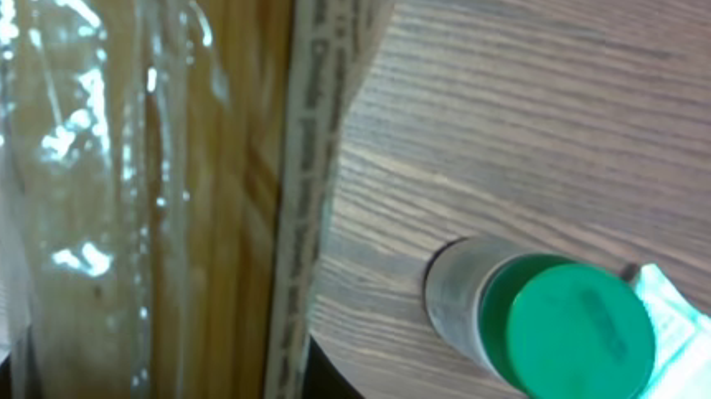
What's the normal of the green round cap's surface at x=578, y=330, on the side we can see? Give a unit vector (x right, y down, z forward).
(0.32, 0.07, -0.95)
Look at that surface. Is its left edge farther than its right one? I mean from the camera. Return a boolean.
false
